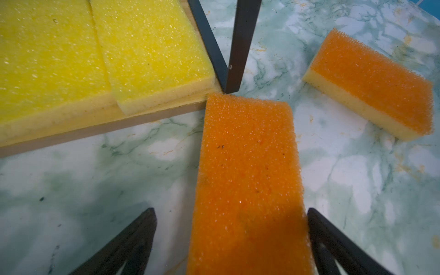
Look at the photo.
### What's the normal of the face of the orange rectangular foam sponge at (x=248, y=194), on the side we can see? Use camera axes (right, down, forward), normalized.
x=0.09, y=-0.38, z=-0.92

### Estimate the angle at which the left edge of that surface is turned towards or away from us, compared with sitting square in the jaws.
8° towards

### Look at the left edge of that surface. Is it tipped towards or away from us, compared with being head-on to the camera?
Towards

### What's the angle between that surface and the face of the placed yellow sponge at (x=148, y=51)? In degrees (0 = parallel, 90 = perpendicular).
1°

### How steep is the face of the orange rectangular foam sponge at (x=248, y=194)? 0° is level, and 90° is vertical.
1°

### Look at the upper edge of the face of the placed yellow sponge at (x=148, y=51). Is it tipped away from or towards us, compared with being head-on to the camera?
Away

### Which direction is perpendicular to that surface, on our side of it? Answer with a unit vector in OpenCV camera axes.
x=0.09, y=-0.36, z=-0.93

